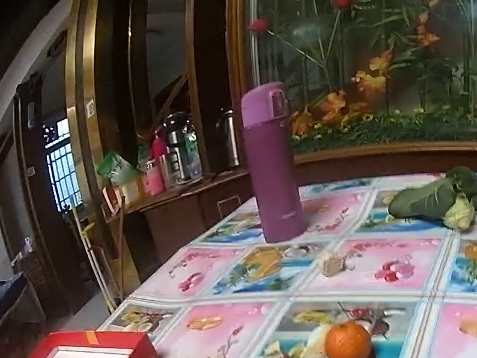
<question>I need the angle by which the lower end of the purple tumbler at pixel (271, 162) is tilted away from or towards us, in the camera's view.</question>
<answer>9 degrees away</answer>
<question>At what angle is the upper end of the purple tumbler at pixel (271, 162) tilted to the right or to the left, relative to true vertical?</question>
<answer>0 degrees</answer>
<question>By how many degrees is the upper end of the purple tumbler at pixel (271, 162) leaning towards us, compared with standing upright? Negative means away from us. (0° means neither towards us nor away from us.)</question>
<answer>3</answer>
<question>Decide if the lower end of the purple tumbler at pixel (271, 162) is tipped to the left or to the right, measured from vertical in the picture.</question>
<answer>right</answer>
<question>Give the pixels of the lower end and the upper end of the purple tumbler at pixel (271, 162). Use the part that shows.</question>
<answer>(286, 240) and (261, 84)</answer>
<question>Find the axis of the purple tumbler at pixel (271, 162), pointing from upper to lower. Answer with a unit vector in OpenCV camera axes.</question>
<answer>x=0.27, y=0.95, z=0.17</answer>
